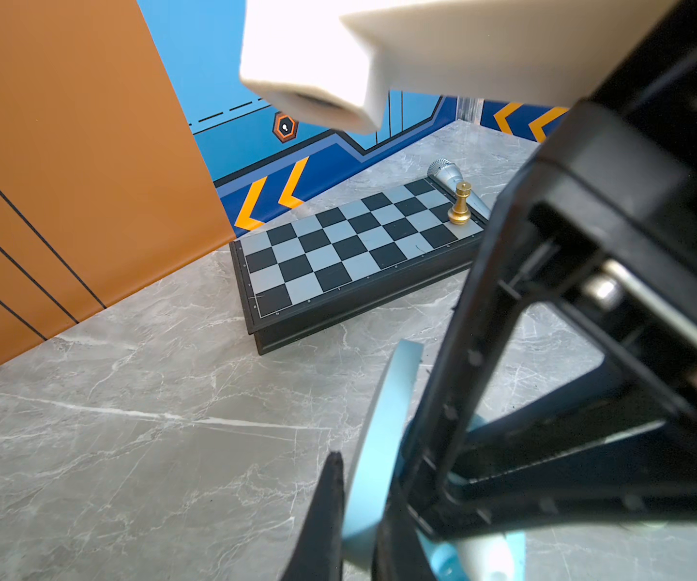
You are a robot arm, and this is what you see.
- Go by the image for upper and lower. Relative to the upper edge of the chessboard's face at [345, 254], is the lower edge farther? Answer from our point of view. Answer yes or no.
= No
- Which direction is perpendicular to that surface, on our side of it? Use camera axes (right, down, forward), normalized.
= [-0.11, -0.68, -0.72]
